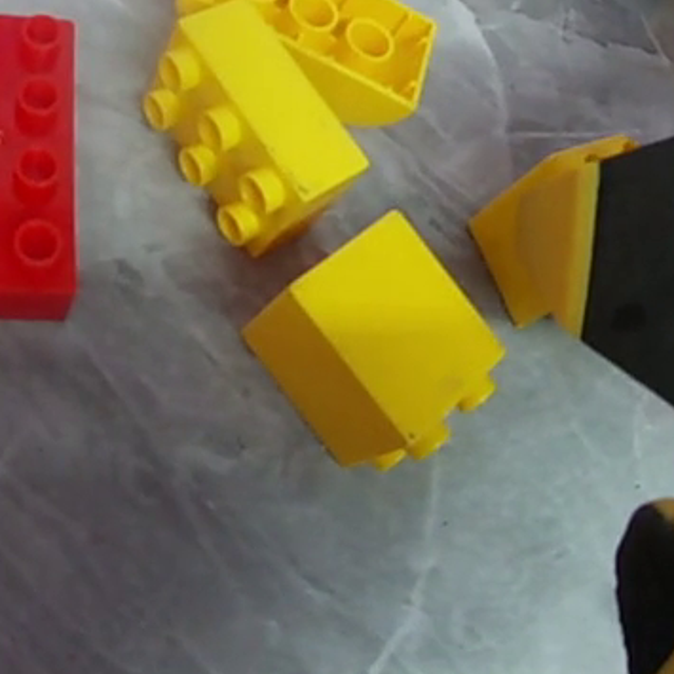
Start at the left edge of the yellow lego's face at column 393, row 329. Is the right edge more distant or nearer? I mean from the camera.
more distant
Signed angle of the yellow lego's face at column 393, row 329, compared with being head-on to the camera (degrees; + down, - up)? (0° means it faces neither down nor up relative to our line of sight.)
-17
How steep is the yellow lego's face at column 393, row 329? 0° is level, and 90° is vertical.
3°
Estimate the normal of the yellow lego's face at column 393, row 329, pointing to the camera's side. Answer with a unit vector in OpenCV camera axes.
[0.36, -0.25, -0.90]
